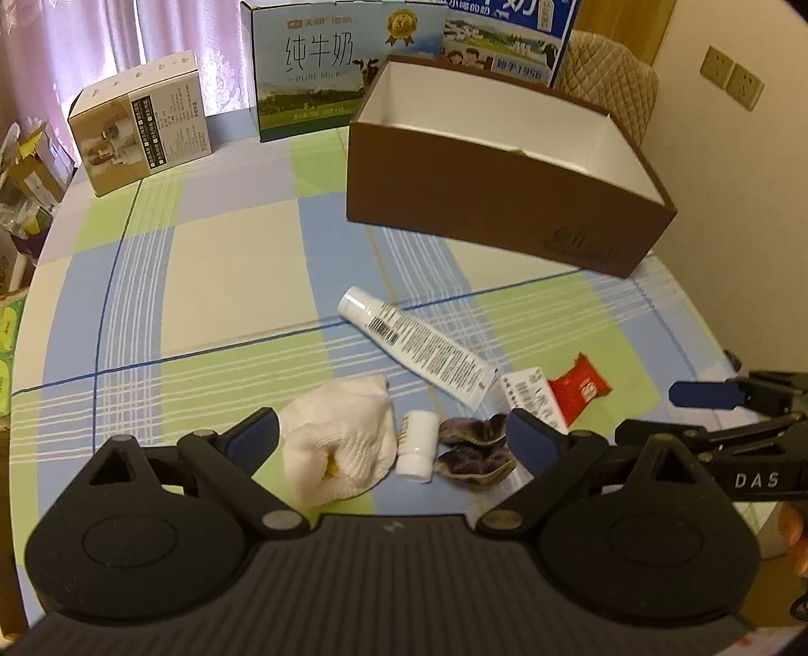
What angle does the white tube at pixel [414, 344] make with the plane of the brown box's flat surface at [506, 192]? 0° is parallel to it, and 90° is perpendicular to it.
23 deg

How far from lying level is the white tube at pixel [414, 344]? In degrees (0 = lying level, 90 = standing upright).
9 deg

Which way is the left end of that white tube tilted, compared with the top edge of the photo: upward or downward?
Up

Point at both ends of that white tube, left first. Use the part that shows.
[342, 296] and [486, 392]

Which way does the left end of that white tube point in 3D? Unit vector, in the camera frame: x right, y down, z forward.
[-0.83, -0.56, 0.03]

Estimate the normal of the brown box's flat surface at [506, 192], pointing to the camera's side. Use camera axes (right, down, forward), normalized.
[-0.12, 0.84, -0.53]

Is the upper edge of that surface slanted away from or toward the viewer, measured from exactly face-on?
Toward

